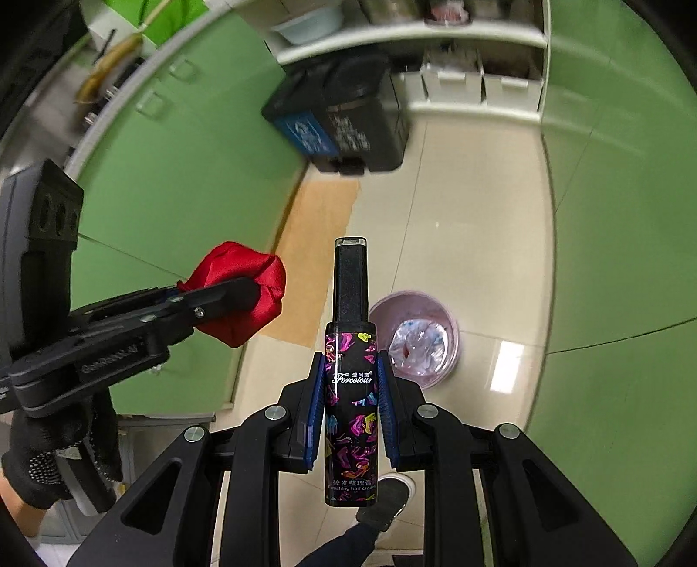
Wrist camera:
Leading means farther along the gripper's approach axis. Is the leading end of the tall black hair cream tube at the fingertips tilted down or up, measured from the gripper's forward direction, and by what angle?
49° up
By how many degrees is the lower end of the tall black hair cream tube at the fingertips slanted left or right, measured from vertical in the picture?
0°
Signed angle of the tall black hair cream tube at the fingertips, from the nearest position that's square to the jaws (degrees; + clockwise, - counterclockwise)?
0
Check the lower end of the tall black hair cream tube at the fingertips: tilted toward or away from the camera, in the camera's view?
toward
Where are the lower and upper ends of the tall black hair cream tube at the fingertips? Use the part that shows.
(x=351, y=508) and (x=350, y=237)
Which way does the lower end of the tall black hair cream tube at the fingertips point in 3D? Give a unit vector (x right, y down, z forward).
x=0.00, y=0.88, z=-0.48
